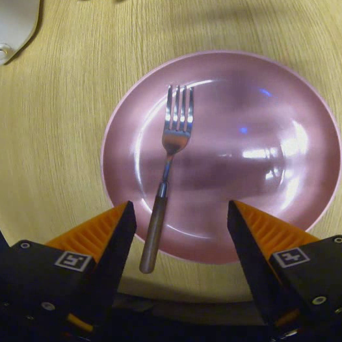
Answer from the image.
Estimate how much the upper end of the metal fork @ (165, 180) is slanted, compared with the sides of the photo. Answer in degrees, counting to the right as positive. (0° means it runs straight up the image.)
12
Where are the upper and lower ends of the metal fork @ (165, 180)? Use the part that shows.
(186, 86) and (145, 273)
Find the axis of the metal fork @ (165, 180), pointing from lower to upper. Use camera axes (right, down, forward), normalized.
x=0.19, y=-0.98, z=0.02
